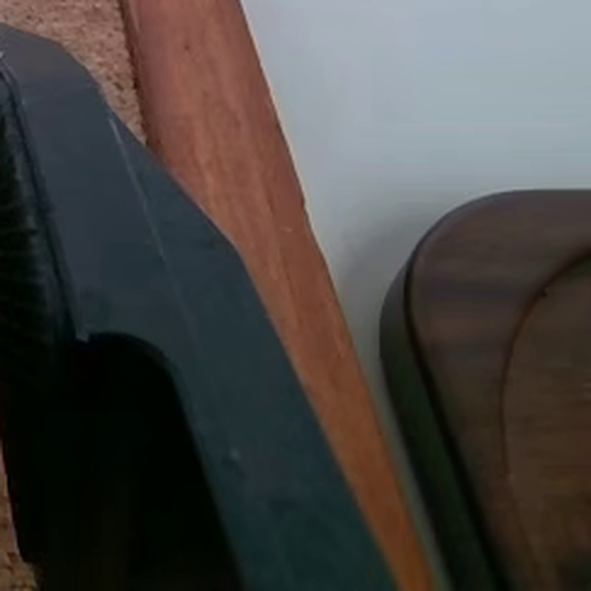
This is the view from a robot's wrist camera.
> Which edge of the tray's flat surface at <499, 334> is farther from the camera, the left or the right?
right
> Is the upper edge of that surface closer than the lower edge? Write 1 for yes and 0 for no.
0
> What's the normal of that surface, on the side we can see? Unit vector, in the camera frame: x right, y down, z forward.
[0.29, -0.53, -0.80]
